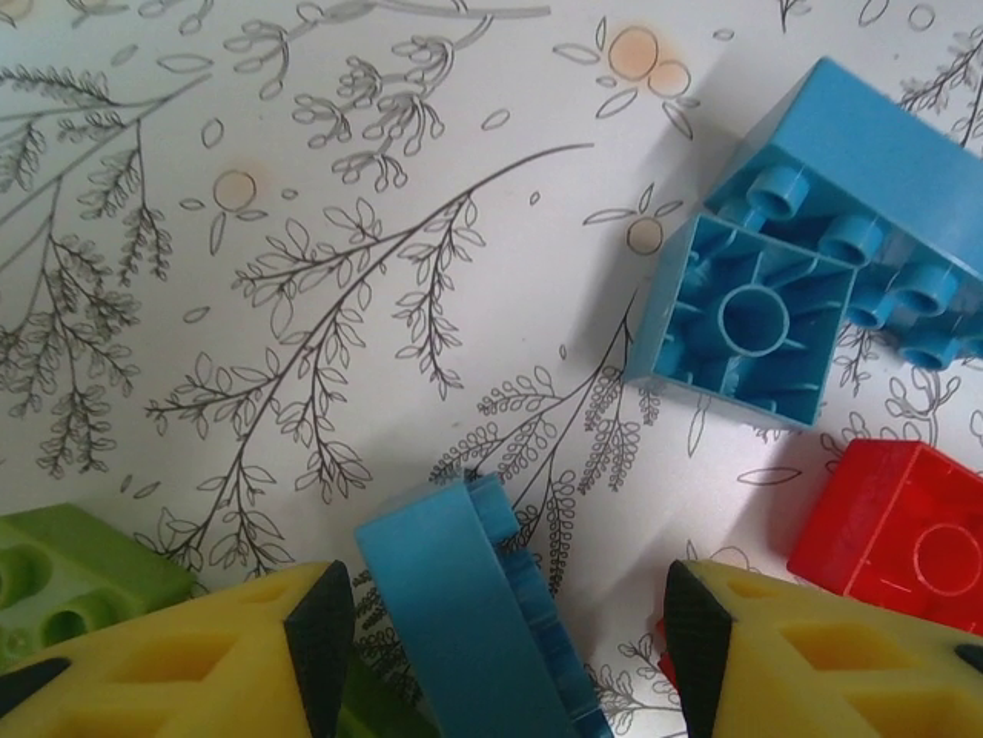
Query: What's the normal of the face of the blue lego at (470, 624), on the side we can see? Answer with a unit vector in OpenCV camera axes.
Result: (-0.02, -0.07, -1.00)
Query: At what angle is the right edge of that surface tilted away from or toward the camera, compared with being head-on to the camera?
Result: toward by 3 degrees
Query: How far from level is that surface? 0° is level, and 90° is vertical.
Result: 3 degrees
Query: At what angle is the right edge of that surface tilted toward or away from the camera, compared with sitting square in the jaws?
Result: 0 degrees
